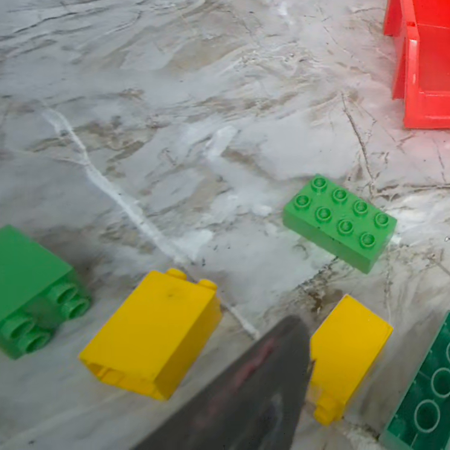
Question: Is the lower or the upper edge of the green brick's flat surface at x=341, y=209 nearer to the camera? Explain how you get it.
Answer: Normal (right, down, forward): x=-0.15, y=-0.50, z=-0.85
Result: lower

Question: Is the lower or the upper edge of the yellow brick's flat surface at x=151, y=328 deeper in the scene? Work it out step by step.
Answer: Normal (right, down, forward): x=-0.12, y=-0.51, z=-0.85
Result: upper

